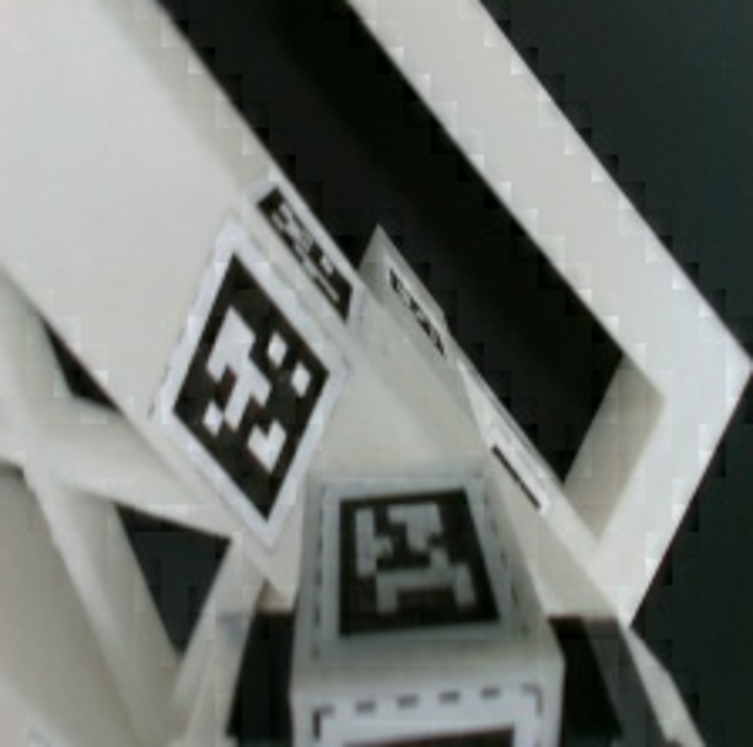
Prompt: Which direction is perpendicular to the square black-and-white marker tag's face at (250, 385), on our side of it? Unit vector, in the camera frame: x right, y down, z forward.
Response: x=-0.04, y=0.28, z=-0.96

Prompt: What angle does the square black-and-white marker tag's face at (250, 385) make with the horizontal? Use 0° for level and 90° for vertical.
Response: 3 deg

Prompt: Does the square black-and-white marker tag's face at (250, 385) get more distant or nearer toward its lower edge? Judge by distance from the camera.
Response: more distant

